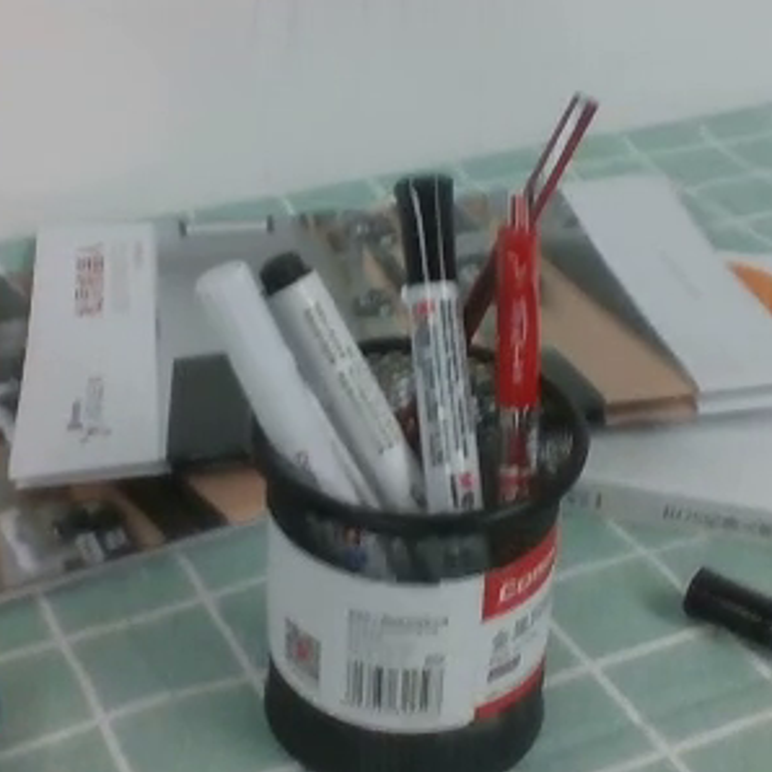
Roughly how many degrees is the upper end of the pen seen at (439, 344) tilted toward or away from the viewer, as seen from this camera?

6 degrees away

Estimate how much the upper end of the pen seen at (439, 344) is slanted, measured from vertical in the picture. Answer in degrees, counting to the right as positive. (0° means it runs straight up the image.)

-5

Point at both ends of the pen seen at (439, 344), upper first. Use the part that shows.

(423, 176) and (454, 510)

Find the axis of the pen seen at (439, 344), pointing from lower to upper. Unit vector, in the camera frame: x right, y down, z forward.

[-0.09, -0.99, 0.08]

